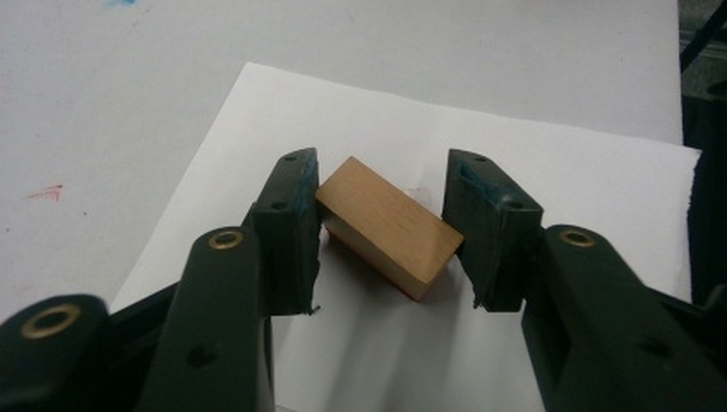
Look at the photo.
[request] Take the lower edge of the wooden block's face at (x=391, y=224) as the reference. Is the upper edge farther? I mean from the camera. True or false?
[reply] true
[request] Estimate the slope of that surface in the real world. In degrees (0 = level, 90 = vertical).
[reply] 13°
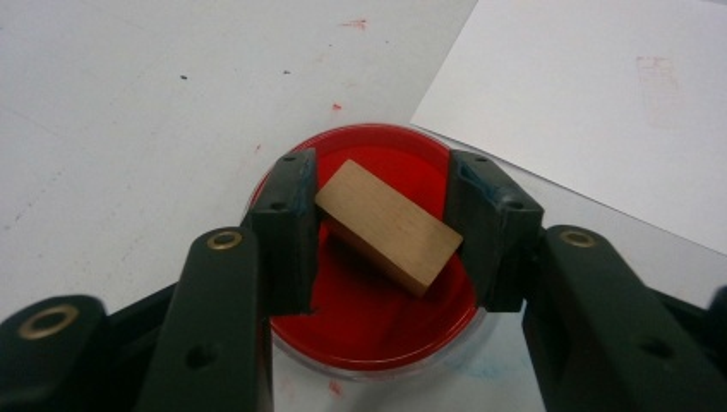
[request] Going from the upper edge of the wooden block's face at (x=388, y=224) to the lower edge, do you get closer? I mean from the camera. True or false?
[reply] true
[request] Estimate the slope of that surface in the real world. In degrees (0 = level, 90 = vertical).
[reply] 7°
